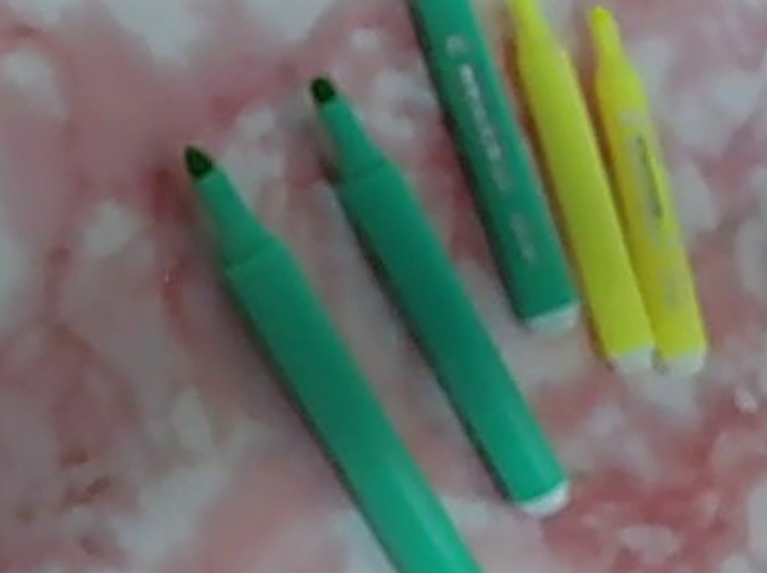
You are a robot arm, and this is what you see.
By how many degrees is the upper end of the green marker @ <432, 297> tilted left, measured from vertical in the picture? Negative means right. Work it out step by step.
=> Ends: upper <316, 81>; lower <550, 513>
Result: 28
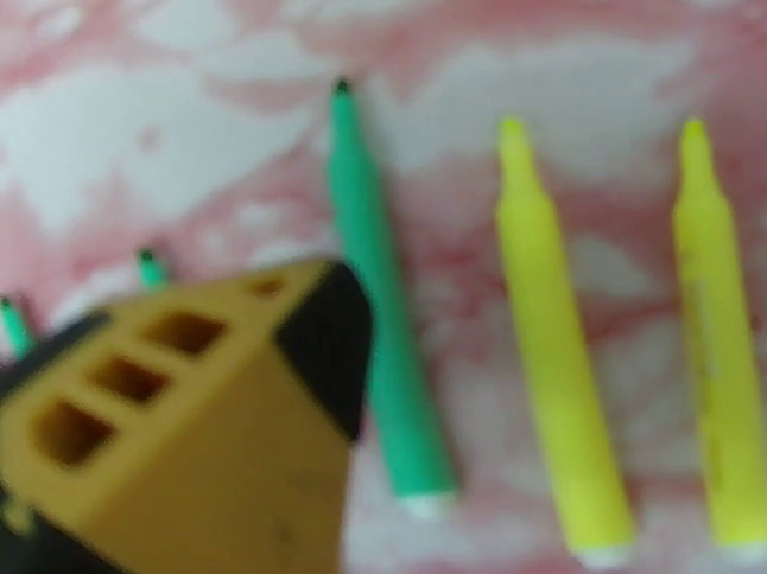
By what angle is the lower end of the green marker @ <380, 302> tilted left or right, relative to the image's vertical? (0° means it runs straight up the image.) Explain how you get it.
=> Ends: lower <441, 513>; upper <342, 79>
Result: 13 degrees right
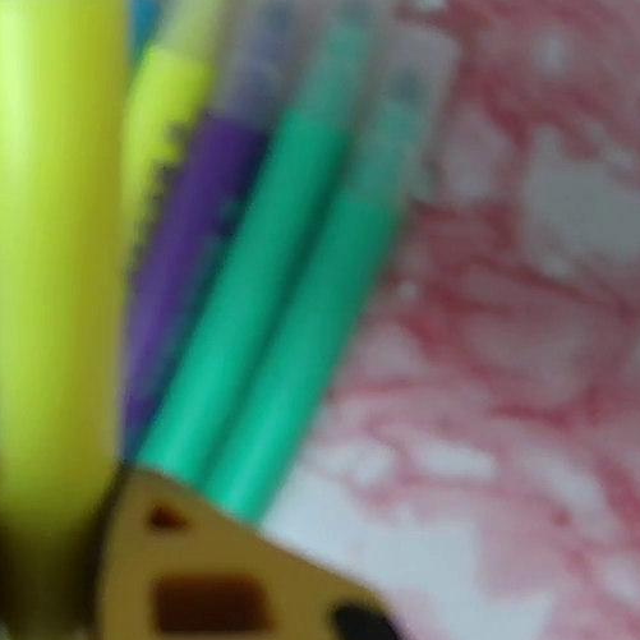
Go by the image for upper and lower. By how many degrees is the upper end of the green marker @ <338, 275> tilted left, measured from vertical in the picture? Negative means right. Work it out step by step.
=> Ends: upper <431, 27>; lower <223, 511>
Result: -23
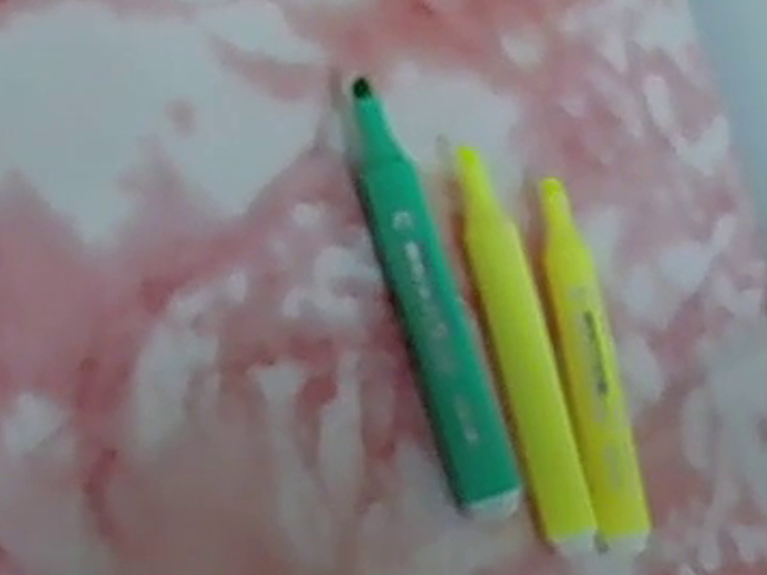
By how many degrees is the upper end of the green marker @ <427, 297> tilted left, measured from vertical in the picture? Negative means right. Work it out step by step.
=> Ends: upper <356, 80>; lower <498, 516>
Result: 18
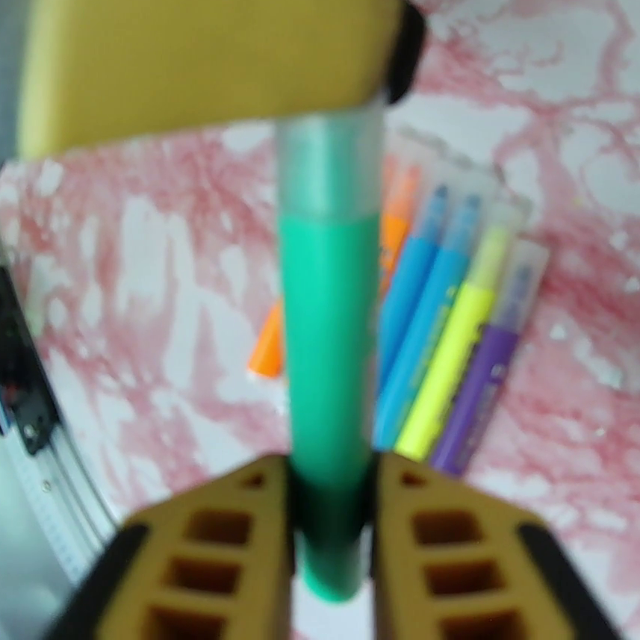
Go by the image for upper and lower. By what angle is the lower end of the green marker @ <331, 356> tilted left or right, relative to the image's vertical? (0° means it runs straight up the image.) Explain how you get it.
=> Ends: lower <333, 601>; upper <329, 101>
Result: 0 degrees
